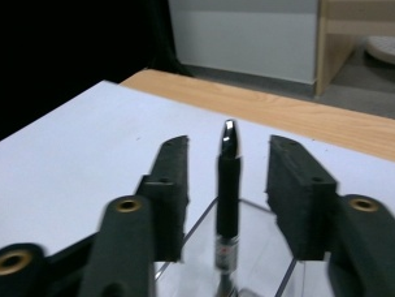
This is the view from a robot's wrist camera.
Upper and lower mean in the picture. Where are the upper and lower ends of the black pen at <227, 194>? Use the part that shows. <229, 120> and <226, 275>
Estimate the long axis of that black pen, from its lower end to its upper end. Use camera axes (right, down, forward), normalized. (-0.01, -0.97, -0.25)
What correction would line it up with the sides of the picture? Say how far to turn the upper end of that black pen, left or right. turn it 1 deg left
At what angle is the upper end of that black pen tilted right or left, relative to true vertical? 13 deg right
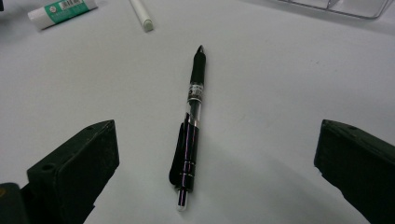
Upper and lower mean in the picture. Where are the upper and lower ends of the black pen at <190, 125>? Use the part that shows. <203, 46> and <177, 209>
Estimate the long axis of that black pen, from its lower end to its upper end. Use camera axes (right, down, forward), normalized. (0.12, -0.82, 0.56)
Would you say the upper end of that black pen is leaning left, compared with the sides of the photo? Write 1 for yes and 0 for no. 0
